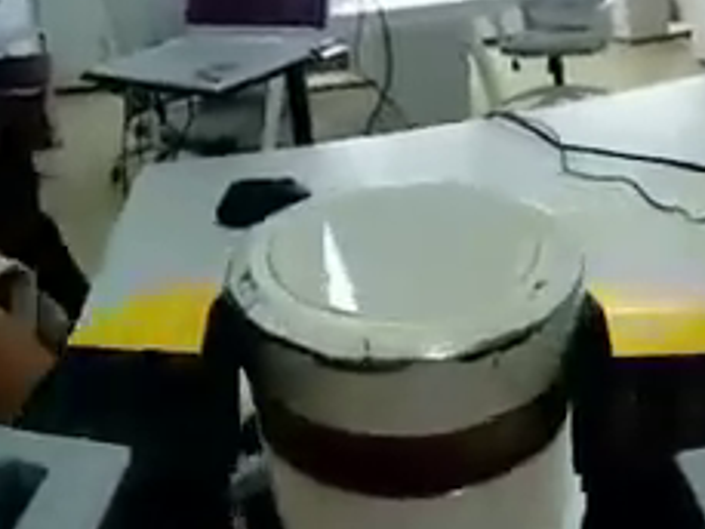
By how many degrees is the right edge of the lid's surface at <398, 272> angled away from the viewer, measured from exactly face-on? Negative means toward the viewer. -4
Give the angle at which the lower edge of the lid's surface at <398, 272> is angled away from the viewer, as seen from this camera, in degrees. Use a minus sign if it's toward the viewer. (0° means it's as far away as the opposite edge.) -50
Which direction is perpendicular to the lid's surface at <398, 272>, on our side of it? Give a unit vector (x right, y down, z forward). (-0.07, -0.77, -0.63)
